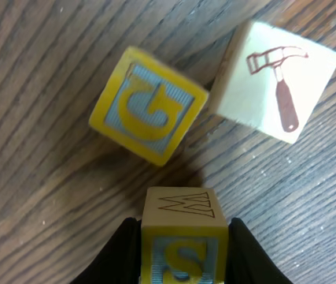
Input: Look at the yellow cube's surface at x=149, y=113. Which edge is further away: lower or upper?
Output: Lower
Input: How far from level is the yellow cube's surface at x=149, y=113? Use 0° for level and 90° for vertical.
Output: 1 degree
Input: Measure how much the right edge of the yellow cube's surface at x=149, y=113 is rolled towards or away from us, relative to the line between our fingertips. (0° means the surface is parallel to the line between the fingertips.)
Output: Towards by 2 degrees
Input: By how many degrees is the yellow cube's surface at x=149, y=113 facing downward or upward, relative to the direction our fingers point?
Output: Up by 9 degrees
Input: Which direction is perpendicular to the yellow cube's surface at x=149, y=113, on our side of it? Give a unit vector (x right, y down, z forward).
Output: [-0.07, 0.29, -0.96]
